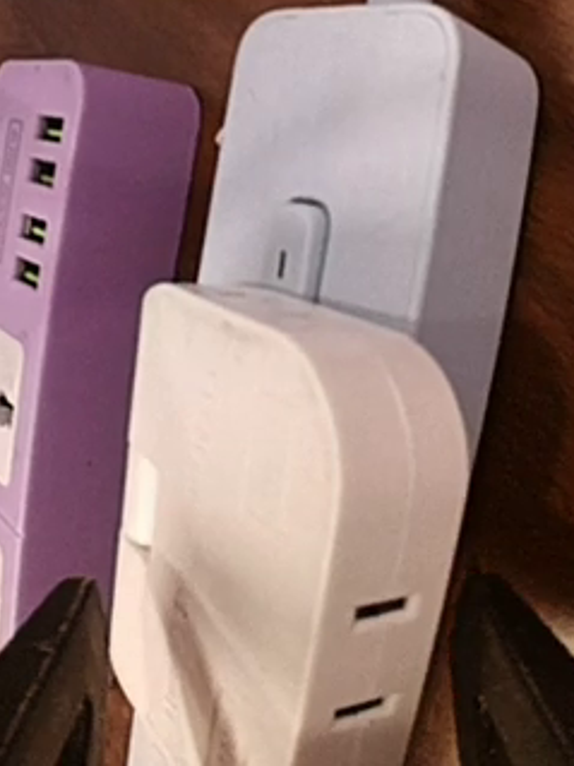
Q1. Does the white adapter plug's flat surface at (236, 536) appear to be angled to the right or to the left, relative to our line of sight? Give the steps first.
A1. Normal (right, down, forward): [-0.83, 0.01, -0.55]
Result: Left

